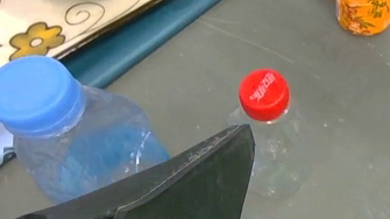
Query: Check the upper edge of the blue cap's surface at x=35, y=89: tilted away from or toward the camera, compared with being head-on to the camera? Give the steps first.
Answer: Normal (right, down, forward): x=-0.11, y=-0.42, z=-0.90
Result: away from the camera
